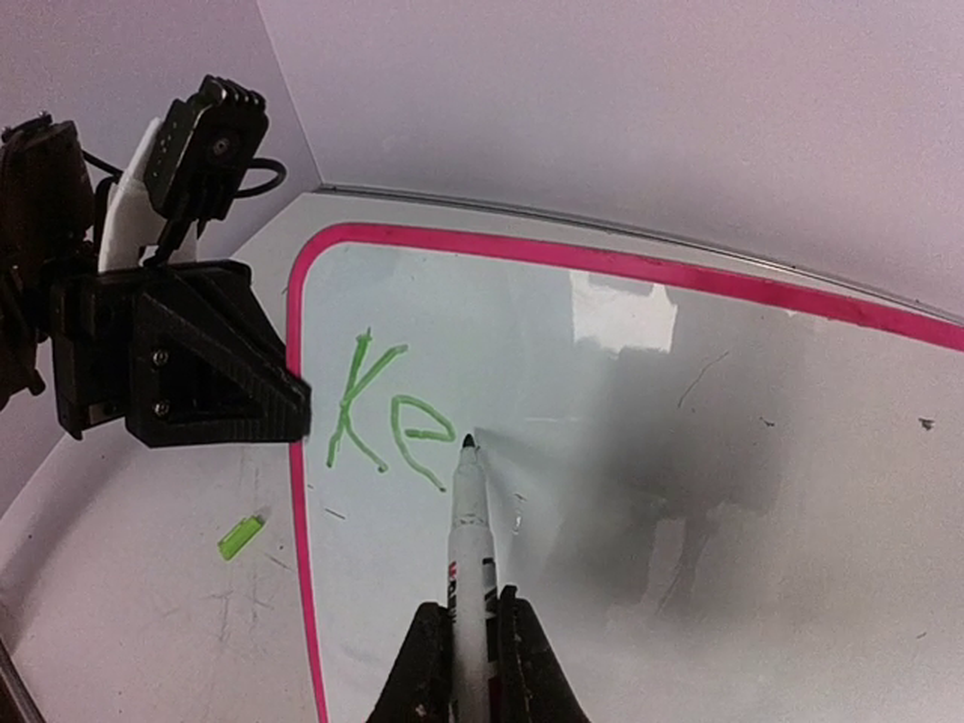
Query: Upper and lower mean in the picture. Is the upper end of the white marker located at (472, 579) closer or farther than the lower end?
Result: Farther
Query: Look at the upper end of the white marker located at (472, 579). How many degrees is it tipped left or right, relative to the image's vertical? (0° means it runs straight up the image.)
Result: 2° left
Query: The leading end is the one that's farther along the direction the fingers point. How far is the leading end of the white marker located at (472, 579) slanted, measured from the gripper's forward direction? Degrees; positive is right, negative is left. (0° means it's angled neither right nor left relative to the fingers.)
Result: -1
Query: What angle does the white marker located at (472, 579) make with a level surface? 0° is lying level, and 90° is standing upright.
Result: 26°
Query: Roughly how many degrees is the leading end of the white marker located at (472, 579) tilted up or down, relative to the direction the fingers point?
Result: 5° down
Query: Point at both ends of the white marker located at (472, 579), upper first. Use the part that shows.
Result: (467, 436) and (477, 722)
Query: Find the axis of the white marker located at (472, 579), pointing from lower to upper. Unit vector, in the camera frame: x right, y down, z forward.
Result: [-0.04, -0.36, 0.93]
